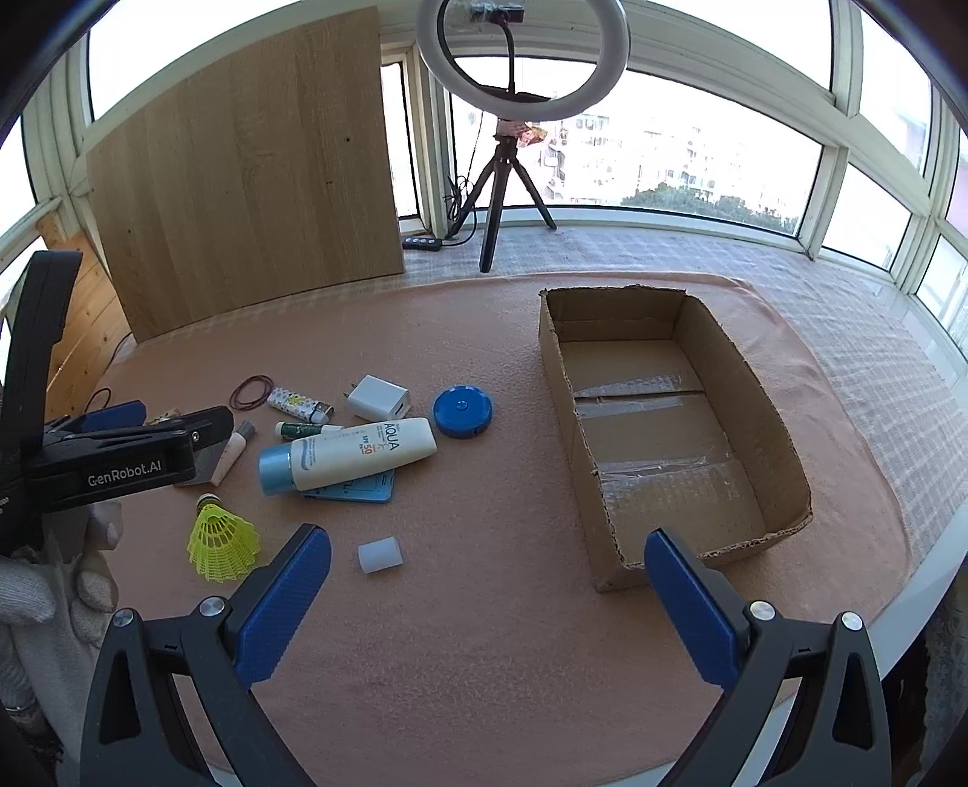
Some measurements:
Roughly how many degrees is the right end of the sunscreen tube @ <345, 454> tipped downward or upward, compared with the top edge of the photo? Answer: Upward by 14 degrees
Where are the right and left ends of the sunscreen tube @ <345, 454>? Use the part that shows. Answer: <432, 432> and <259, 477>
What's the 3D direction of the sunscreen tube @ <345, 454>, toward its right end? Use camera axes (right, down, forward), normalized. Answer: (0.92, -0.22, 0.31)
